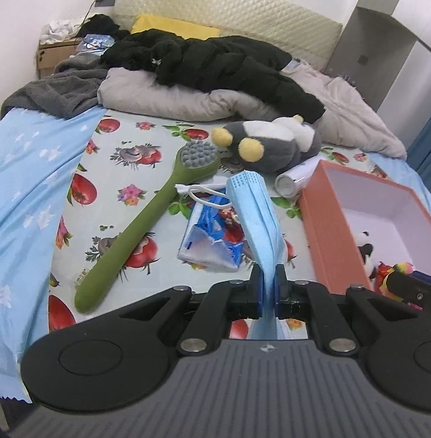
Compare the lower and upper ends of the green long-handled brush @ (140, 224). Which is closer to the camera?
the lower end

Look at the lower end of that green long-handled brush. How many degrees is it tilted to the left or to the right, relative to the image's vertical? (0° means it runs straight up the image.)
to the left by 38°

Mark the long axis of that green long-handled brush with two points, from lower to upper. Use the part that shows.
(79, 311) and (211, 143)

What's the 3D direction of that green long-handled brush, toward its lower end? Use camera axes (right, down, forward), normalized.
x=-0.38, y=0.65, z=-0.66

